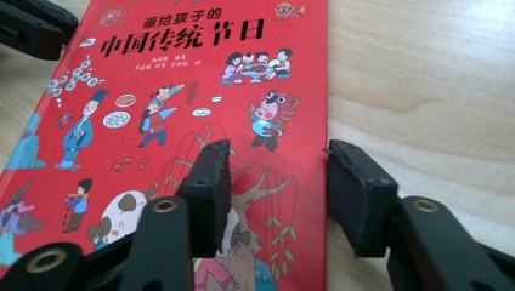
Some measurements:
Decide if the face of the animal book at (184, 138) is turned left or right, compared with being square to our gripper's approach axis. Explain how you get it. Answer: Normal (right, down, forward): (-0.21, -0.39, -0.90)
Fingers: (-0.01, -0.31, 0.95)
Result: Left.
